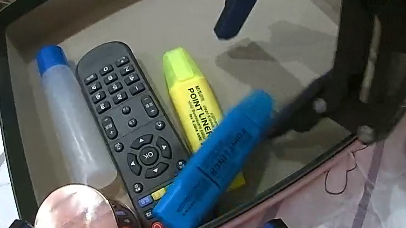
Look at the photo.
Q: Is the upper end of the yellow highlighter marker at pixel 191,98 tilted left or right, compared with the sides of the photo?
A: left
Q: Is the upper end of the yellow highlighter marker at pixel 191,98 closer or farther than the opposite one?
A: farther
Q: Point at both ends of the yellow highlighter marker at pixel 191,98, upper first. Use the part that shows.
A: 175,49 and 207,147
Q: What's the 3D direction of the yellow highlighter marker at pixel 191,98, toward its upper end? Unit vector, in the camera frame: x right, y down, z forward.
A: (-0.28, -0.87, 0.40)
